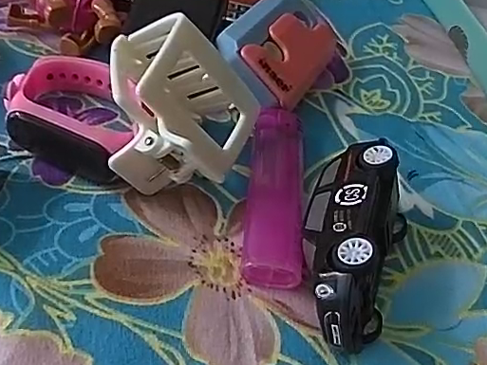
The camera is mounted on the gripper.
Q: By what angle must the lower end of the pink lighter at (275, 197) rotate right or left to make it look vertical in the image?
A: Turn it right by 3°
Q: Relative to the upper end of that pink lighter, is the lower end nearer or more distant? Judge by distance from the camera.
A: Nearer
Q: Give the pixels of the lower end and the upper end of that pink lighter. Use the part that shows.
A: (269, 287) and (278, 107)
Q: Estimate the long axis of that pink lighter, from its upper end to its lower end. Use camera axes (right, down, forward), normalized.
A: [-0.08, 0.69, -0.72]
